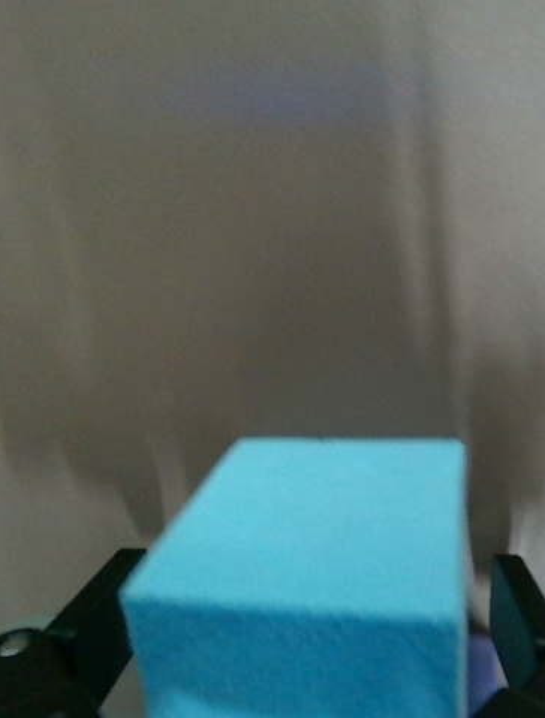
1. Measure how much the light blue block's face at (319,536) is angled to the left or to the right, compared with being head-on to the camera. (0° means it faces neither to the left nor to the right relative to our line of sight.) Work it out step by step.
Normal (right, down, forward): x=-0.09, y=-0.95, z=-0.29
Result: 8° left.
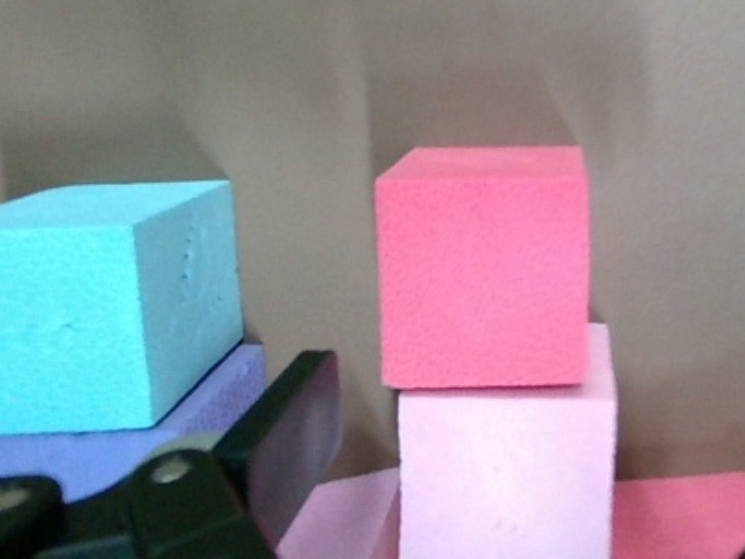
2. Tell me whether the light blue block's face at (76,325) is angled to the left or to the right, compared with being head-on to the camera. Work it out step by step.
Normal (right, down, forward): x=-0.21, y=0.32, z=-0.92
Result: Left.
